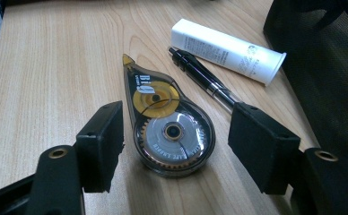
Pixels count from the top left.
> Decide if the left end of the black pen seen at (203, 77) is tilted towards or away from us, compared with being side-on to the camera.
Away
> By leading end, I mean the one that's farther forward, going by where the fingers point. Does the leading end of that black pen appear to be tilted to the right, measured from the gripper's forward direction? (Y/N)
N
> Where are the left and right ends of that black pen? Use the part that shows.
(170, 47) and (236, 107)
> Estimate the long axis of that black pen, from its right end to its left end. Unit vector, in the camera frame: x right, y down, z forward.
x=-0.62, y=-0.69, z=0.38
